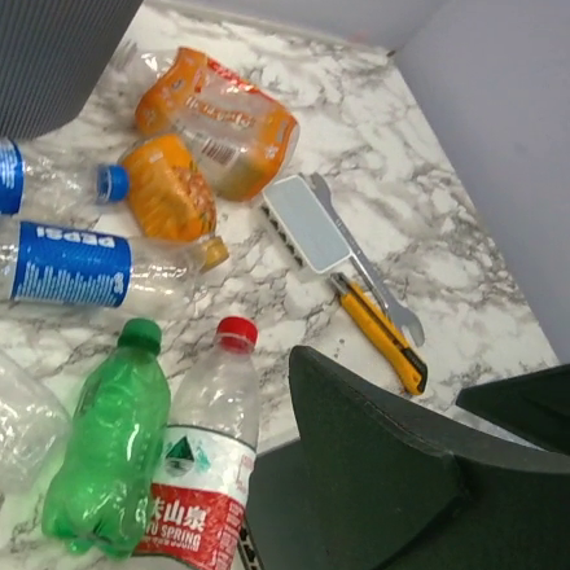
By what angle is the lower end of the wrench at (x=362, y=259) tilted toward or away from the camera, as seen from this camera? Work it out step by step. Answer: Ends: lower (x=417, y=347); upper (x=309, y=176)
Axis, upper to lower (right, down, forward): (0.51, 0.86, -0.04)
Result: 1 degree toward
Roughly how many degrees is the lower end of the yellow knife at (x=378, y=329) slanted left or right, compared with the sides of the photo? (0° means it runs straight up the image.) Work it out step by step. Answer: Ends: lower (x=427, y=389); upper (x=333, y=272)
Result: 39 degrees right
